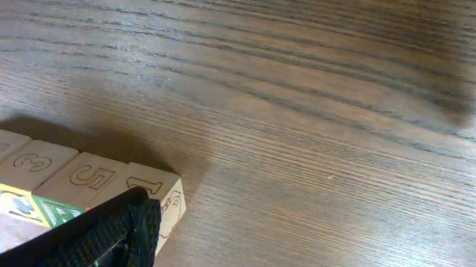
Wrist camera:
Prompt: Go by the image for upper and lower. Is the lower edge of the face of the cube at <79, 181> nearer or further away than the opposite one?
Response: Nearer

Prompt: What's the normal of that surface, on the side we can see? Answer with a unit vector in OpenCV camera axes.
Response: [-0.06, -0.71, -0.70]

